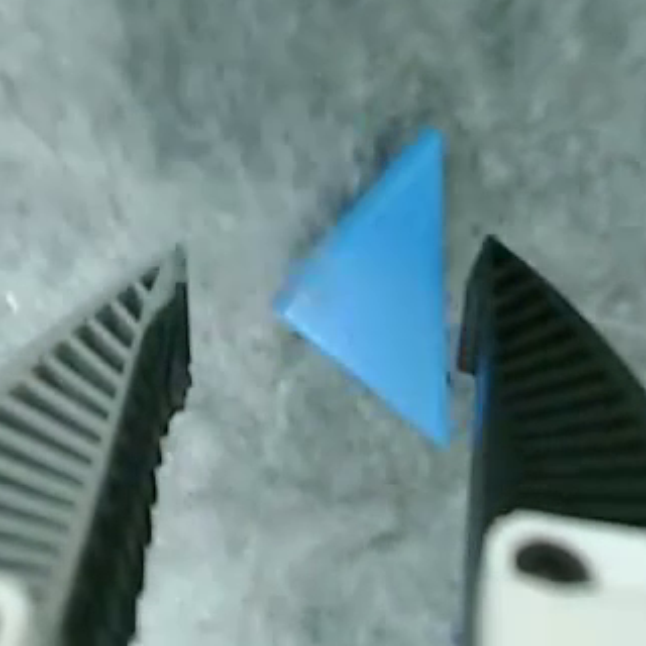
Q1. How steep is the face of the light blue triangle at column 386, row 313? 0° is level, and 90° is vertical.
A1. 3 degrees

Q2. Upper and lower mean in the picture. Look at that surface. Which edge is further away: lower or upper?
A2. Lower

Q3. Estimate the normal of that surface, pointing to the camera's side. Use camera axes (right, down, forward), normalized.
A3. x=0.04, y=0.40, z=-0.91

